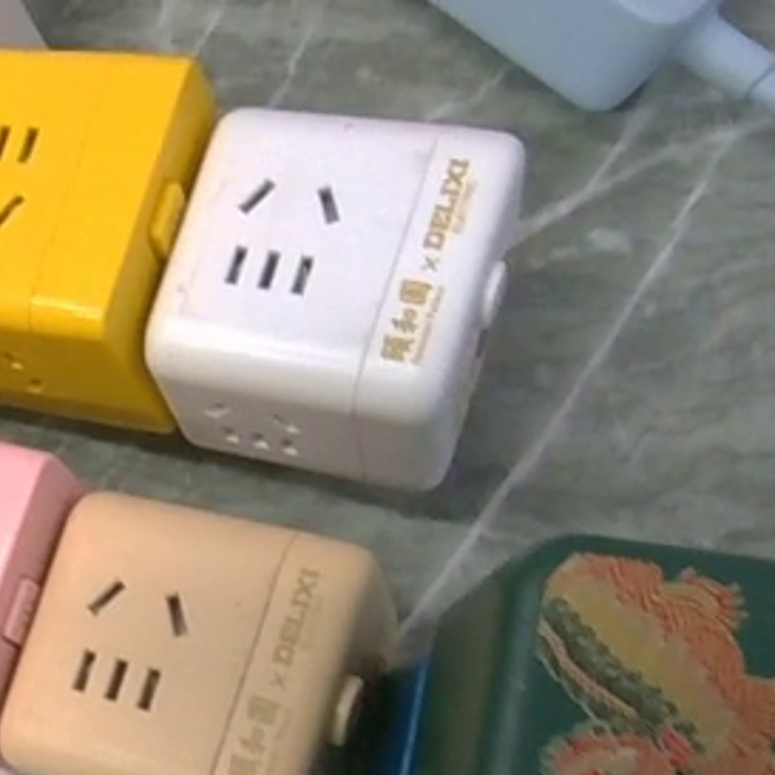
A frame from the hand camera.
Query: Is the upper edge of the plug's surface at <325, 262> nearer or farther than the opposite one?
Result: Farther
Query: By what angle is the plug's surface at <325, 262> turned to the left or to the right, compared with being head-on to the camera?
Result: To the left by 5°
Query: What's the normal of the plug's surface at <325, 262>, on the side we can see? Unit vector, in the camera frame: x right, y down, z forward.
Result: [-0.03, -0.37, -0.93]
